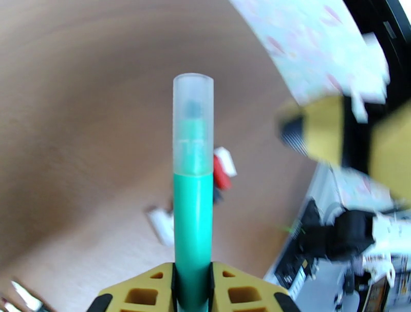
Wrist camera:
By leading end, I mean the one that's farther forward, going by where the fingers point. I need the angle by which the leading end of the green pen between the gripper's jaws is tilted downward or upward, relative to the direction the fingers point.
68 degrees upward
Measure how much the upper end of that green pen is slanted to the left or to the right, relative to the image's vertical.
1 degree to the right
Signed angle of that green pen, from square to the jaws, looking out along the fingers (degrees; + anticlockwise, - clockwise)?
-1
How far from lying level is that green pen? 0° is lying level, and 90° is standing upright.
17 degrees
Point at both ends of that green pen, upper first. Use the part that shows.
<195, 73> and <191, 311>
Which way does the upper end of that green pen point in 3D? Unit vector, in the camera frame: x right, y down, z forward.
[0.02, -1.00, -0.06]
